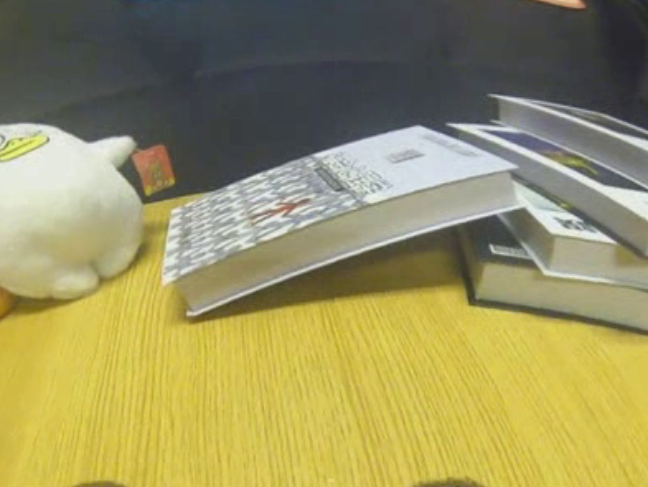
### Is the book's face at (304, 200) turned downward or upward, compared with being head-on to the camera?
Up

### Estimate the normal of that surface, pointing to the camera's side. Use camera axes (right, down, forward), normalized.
x=-0.36, y=-0.83, z=-0.43

